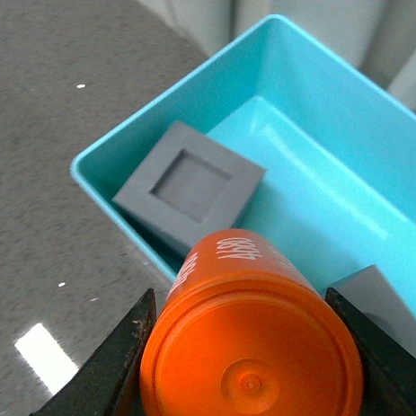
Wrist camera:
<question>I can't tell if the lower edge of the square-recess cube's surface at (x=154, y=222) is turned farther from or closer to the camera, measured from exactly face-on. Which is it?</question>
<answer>Closer.</answer>
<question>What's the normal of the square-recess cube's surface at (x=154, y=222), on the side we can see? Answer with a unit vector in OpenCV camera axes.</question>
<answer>(0.08, -0.39, -0.92)</answer>
